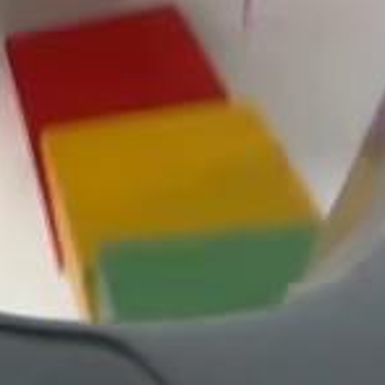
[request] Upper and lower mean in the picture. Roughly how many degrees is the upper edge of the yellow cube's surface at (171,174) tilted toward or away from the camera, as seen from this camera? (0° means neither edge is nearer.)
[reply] Away from the camera by 46°.
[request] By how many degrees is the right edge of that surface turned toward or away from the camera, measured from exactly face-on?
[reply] Toward the camera by 4°.
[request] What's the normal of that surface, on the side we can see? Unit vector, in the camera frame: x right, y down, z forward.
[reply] [-0.04, -0.71, -0.70]
